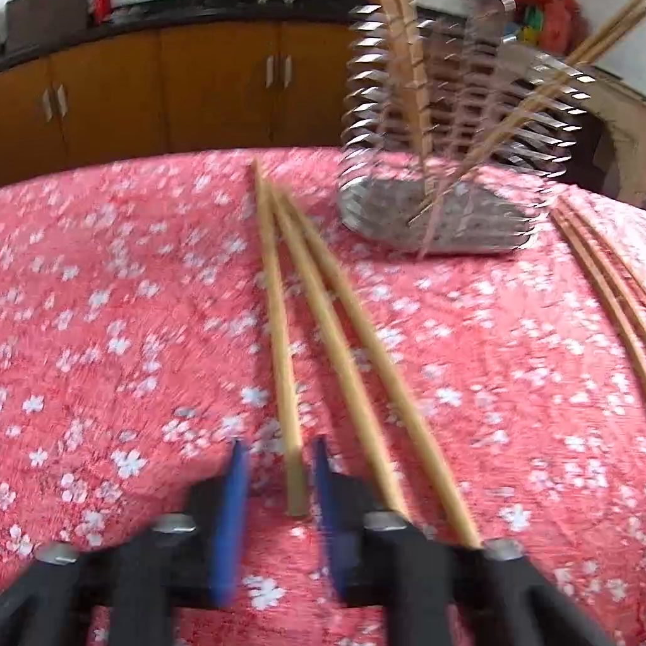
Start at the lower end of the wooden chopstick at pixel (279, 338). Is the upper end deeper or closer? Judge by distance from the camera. Deeper.
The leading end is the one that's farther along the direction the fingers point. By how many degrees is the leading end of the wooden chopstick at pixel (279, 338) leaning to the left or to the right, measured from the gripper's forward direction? 6° left.
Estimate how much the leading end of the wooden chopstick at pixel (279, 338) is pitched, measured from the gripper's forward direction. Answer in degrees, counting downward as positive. -35
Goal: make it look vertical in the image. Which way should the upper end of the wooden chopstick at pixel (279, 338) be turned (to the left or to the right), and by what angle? Turn it 6° right.
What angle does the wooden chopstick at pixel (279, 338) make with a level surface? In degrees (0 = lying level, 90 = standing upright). 0°.
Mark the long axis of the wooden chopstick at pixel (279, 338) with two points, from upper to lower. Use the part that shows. (259, 161) and (299, 515)
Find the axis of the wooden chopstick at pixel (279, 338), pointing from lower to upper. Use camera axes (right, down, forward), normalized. x=-0.16, y=-0.72, z=0.68
